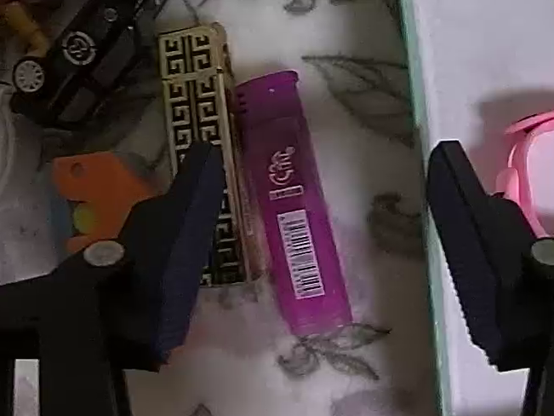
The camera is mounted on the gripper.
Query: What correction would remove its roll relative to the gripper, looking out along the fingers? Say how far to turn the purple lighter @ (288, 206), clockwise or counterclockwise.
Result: Turn it 14° clockwise
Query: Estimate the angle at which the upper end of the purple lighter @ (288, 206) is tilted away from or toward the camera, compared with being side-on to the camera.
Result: 1° toward the camera
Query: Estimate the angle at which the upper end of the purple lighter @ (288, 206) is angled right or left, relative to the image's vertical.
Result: 11° left
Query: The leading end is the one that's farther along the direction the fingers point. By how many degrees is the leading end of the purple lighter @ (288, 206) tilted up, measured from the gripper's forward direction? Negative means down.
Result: 56
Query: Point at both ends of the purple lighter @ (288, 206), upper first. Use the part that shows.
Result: (264, 74) and (315, 337)
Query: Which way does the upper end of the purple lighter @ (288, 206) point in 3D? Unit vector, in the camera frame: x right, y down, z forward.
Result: x=-0.18, y=-0.98, z=-0.01
